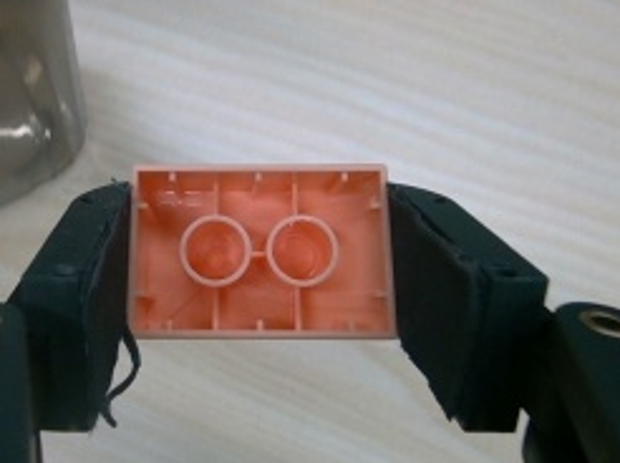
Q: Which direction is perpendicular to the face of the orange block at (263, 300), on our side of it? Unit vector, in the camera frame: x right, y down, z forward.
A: x=0.14, y=-0.17, z=-0.98
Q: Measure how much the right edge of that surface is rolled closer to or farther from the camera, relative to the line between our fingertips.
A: 3 degrees closer to the camera.
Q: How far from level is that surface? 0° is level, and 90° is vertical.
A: 9 degrees.
